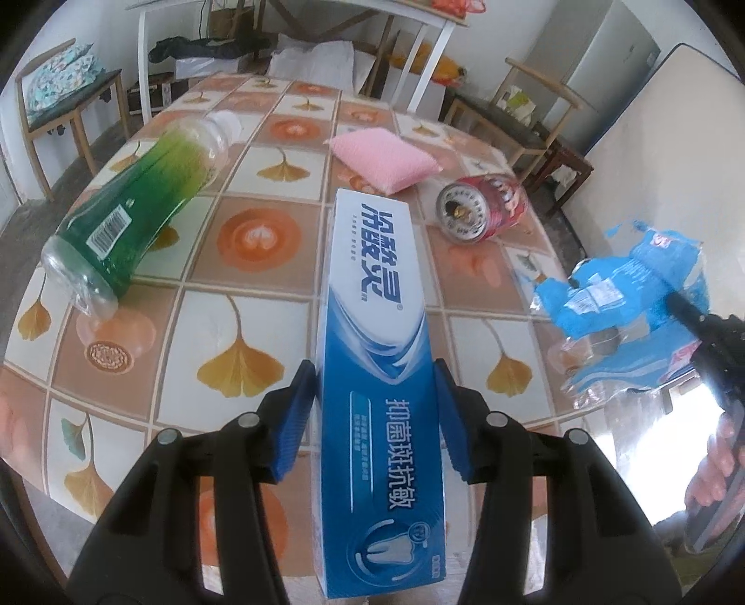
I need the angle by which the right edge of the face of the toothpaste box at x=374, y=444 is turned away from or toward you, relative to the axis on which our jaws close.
Away by 15 degrees.
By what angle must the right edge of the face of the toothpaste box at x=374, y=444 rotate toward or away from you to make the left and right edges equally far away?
Turn it toward me by 16 degrees.
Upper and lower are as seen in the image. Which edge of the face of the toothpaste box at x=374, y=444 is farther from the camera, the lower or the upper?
Upper.
